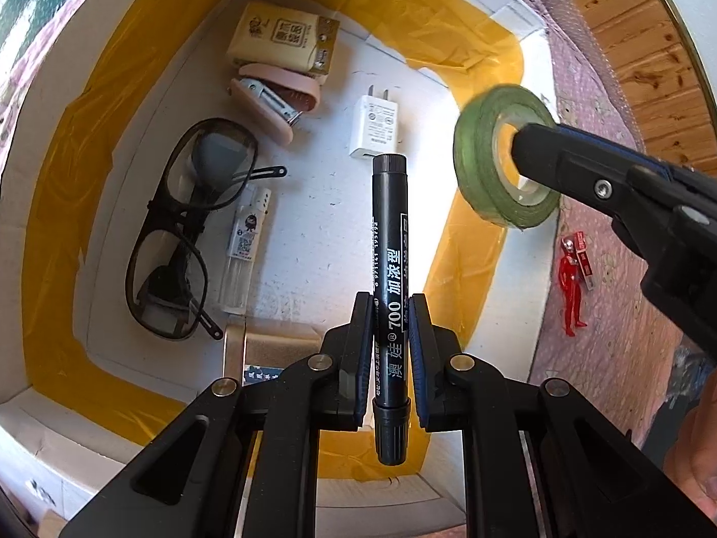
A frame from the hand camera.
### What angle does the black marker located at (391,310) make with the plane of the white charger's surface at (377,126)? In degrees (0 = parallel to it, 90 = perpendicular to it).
4°.

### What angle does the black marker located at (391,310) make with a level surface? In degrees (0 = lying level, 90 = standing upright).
1°.

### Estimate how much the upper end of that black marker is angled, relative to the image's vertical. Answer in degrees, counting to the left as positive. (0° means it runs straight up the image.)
1

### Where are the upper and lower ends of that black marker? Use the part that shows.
(389,154) and (393,465)

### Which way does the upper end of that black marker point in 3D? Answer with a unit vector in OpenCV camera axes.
[-0.01, -1.00, -0.02]

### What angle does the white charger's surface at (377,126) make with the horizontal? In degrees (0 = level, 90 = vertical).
4°.

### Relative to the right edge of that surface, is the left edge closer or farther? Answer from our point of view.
Closer.

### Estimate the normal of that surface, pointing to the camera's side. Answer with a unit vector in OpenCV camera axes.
[0.30, 0.08, -0.95]

